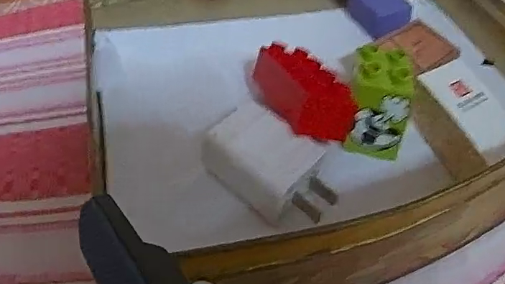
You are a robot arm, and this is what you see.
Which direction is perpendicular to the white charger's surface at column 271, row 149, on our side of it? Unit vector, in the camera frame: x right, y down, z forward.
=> x=0.10, y=-0.71, z=-0.69
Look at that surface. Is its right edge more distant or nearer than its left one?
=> more distant
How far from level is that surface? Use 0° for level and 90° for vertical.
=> 1°
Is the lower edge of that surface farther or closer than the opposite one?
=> closer
